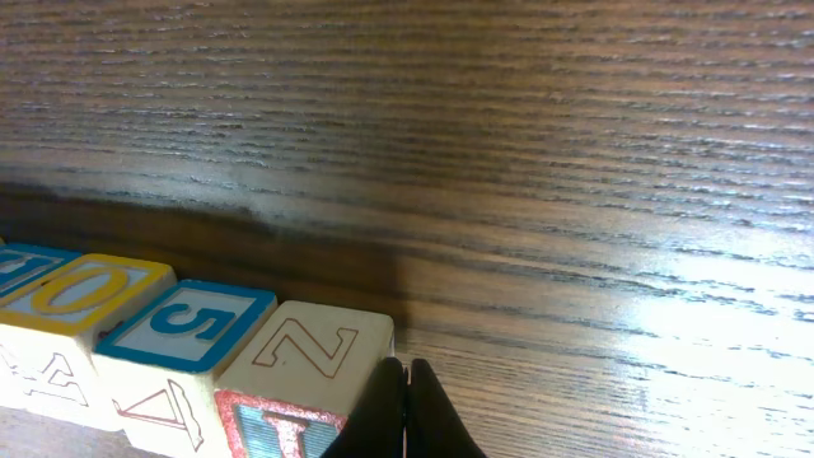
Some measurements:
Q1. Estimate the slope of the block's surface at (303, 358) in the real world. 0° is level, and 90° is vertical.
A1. 86 degrees.

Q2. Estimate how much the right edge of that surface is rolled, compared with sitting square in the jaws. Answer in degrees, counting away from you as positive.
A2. 0

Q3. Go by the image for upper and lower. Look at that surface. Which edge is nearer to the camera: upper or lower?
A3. Lower.

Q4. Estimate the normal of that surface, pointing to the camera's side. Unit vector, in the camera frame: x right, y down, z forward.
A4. (0.00, -0.87, -0.50)

